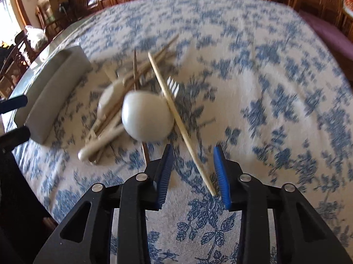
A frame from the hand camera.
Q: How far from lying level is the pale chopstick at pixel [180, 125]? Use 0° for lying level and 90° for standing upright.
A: 8°
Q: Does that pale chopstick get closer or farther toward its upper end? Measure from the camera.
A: farther
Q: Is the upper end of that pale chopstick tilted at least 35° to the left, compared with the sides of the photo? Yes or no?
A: no
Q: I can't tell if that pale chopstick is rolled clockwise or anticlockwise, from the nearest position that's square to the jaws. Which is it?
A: anticlockwise
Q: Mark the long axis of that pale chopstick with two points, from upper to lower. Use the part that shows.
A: [149, 52] and [214, 196]
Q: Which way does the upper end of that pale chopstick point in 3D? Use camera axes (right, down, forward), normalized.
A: [-0.37, -0.86, 0.34]
